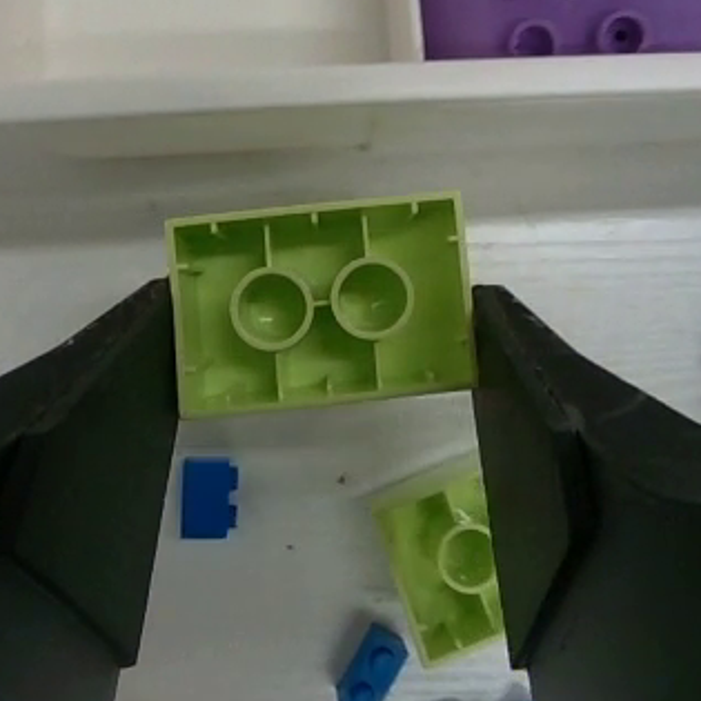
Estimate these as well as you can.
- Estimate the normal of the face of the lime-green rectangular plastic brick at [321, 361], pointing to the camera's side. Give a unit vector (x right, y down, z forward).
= x=-0.02, y=0.04, z=-1.00
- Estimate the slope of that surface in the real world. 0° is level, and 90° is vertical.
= 5°
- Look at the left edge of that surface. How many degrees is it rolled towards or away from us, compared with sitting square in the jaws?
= towards us by 1°
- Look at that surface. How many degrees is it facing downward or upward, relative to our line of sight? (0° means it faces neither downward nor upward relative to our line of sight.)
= downward by 3°
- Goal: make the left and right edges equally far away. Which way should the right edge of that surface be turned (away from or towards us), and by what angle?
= turn it away from us by 3°
